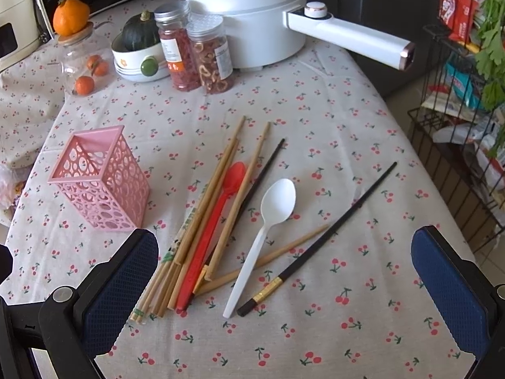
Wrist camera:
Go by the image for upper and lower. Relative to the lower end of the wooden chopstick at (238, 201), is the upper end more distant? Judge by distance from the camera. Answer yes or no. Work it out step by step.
Ends: upper (269, 122); lower (208, 280)
Axis, lower to upper (right, down, forward): x=0.27, y=-0.75, z=0.61
Result: yes
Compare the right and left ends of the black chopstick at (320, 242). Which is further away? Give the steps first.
Ends: right (396, 162); left (238, 314)
Axis, left to right (right, down, forward): x=0.76, y=-0.57, z=0.31
Result: right
